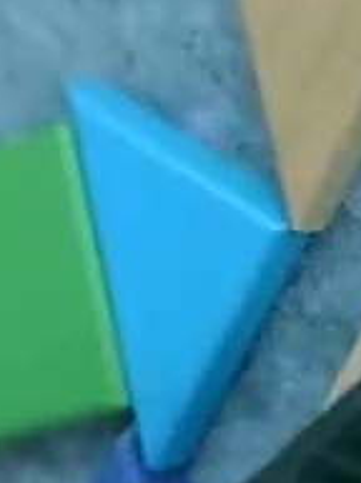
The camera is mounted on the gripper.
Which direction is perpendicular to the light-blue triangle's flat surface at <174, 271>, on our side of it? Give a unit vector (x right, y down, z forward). [-0.58, 0.11, -0.81]
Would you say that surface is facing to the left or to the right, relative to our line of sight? to the left
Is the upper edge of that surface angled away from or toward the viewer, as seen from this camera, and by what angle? 9° toward the viewer
